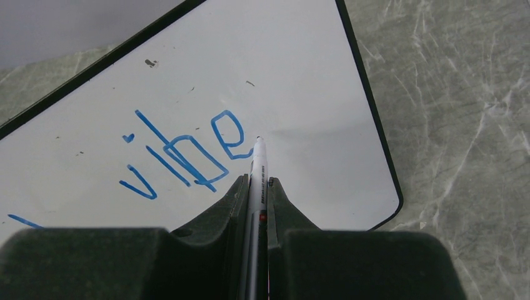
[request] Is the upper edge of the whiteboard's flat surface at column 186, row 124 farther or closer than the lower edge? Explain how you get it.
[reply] Normal (right, down, forward): x=0.28, y=0.48, z=-0.83
Result: Closer.
